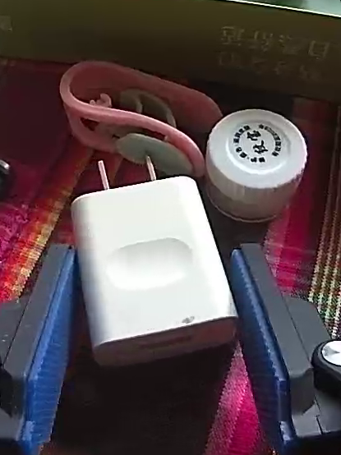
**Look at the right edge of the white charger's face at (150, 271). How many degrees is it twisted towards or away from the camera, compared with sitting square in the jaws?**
Towards the camera by 3 deg.

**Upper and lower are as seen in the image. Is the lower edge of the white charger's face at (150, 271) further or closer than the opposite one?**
Closer.

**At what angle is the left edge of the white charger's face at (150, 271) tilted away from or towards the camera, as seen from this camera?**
Away from the camera by 3 deg.

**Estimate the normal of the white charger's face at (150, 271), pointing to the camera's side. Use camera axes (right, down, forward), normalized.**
[-0.02, -0.54, -0.84]

